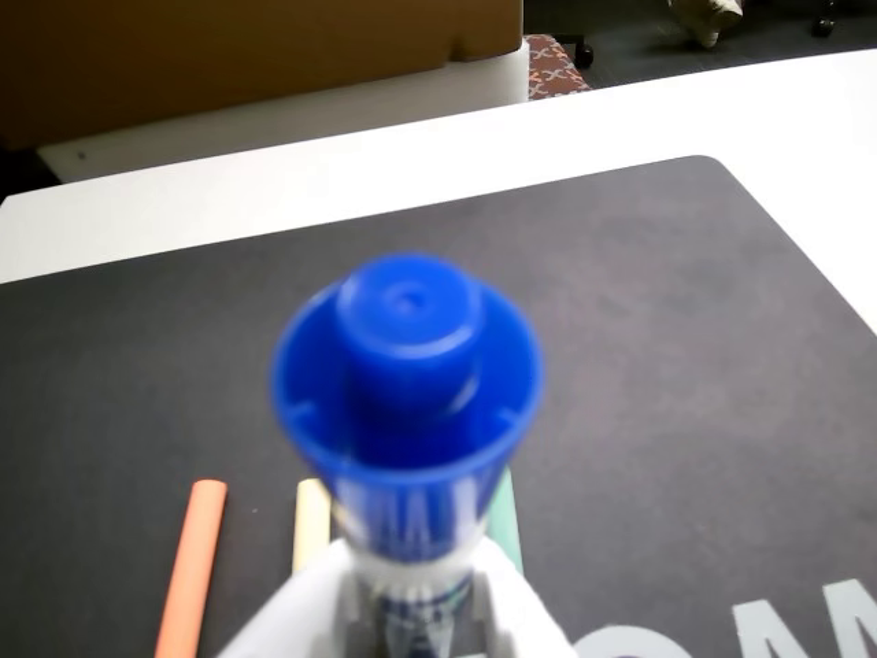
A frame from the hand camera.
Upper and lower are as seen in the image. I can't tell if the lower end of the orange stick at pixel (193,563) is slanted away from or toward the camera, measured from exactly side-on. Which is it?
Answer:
Toward.
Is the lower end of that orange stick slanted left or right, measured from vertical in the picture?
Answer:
Left.
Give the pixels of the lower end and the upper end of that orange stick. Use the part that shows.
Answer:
(174,657) and (212,480)
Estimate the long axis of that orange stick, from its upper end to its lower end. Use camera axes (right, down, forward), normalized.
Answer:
x=0.05, y=0.80, z=-0.60
